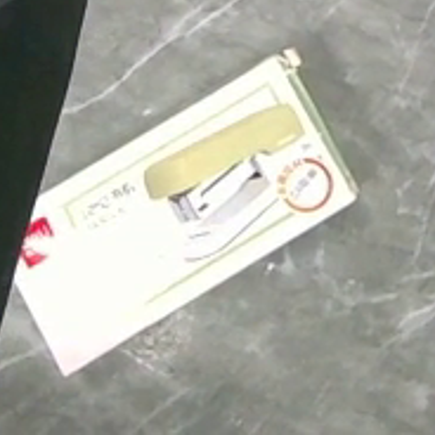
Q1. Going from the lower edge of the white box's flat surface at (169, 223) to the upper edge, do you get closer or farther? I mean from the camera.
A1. closer

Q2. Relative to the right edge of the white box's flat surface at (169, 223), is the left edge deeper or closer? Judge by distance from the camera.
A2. deeper

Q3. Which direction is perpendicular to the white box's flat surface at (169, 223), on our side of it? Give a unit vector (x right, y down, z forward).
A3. x=-0.15, y=0.21, z=-0.97

